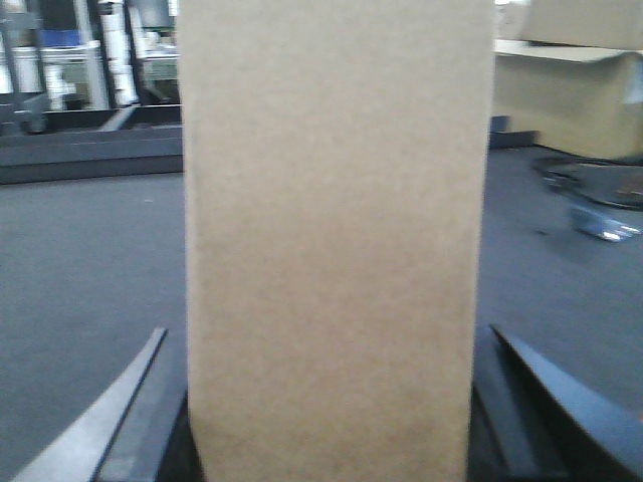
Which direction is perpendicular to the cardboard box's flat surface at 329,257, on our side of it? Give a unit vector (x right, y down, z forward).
(0.03, 0.18, -0.98)
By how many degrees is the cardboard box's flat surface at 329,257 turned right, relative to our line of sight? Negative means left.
2
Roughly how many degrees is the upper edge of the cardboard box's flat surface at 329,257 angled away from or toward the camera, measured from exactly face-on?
Toward by 13 degrees
